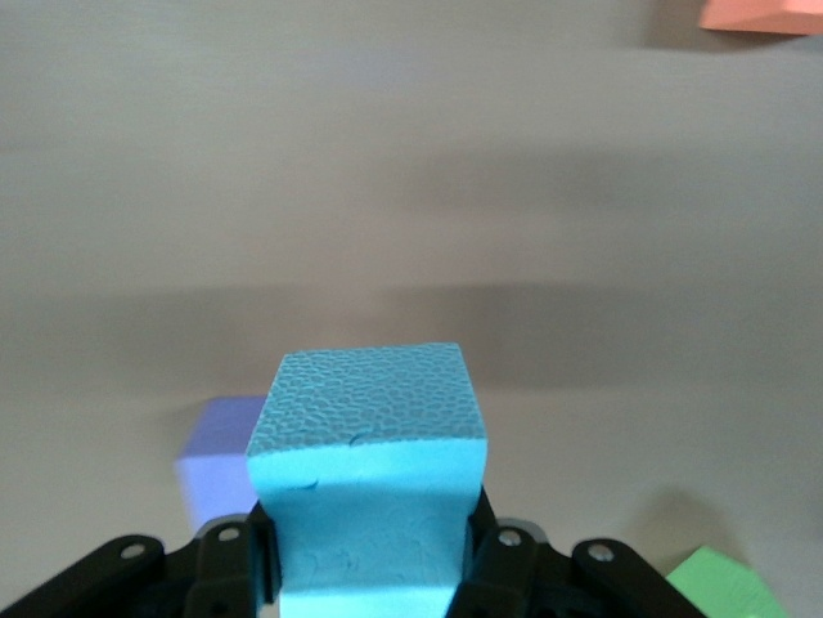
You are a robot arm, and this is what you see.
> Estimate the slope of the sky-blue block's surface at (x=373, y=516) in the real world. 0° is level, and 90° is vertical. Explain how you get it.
Normal (right, down, forward): x=0.05, y=0.32, z=-0.95
Up: x=0.03, y=0.39, z=-0.92
Result: 5°
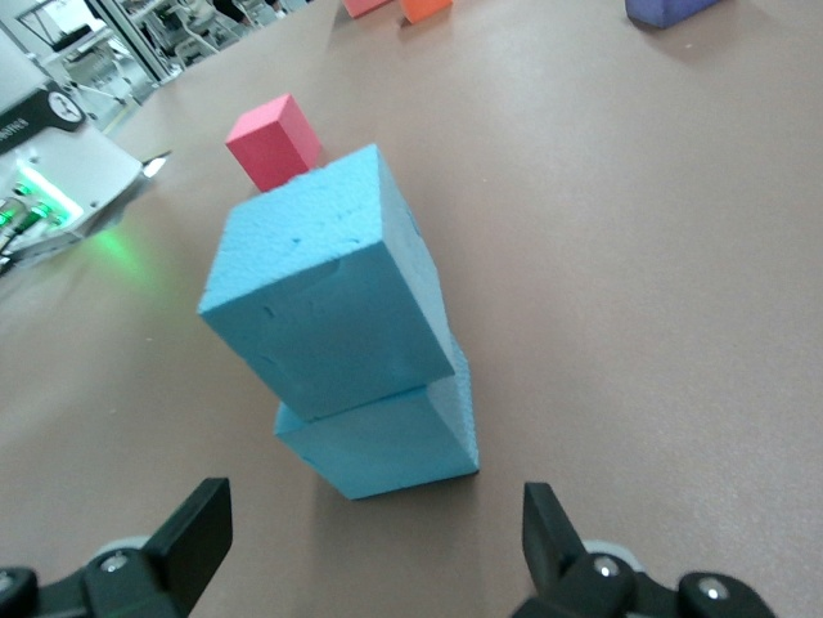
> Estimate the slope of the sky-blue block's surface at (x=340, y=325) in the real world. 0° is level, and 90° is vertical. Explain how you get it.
Normal (right, down, forward): x=0.05, y=0.66, z=-0.75
Up: x=-0.39, y=-0.65, z=-0.65
Result: 88°
